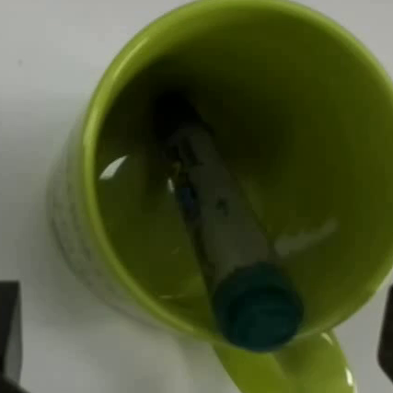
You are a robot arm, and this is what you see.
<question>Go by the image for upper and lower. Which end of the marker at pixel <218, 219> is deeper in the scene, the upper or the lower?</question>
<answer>Upper.</answer>
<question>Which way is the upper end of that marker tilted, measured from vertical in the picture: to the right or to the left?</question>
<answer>Left.</answer>
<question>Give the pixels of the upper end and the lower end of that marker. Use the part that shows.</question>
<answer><163, 94> and <275, 349></answer>
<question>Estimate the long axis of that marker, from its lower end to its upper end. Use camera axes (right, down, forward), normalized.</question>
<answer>[-0.22, -0.53, 0.82]</answer>
